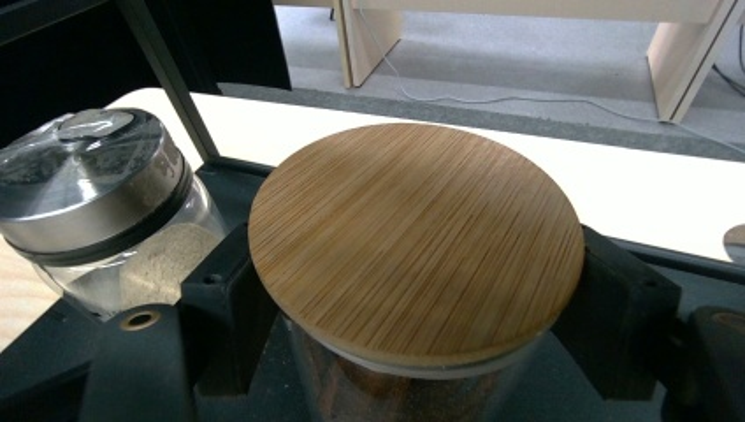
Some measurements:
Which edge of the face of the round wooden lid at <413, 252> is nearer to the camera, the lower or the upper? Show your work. Normal (right, down, forward): x=0.00, y=-0.68, z=-0.73
Result: the lower edge
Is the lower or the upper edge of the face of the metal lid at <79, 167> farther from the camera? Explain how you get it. Normal (right, down, forward): x=-0.05, y=-0.65, z=-0.76
Result: the upper edge
